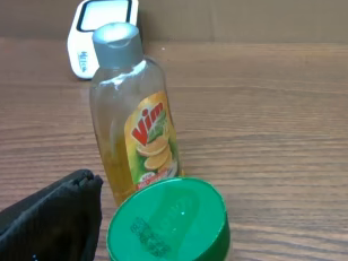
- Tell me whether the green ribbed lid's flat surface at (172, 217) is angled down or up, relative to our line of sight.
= up
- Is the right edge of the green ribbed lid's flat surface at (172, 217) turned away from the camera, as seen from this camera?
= nope
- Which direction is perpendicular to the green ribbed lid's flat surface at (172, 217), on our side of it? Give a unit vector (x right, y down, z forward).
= x=-0.16, y=-0.79, z=-0.60
